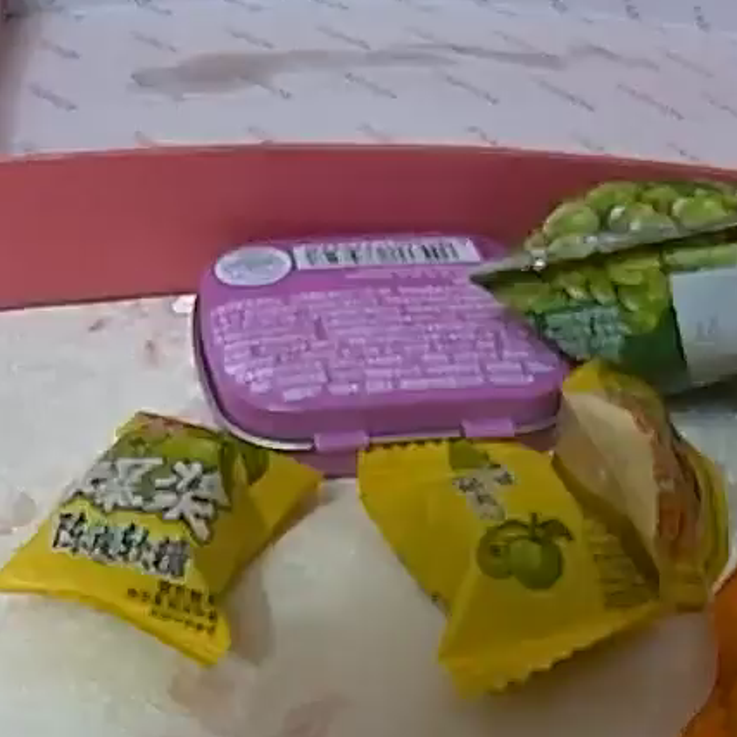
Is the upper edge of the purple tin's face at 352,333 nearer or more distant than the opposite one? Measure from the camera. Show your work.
Normal (right, down, forward): (0.07, -0.75, -0.66)
Result: More distant
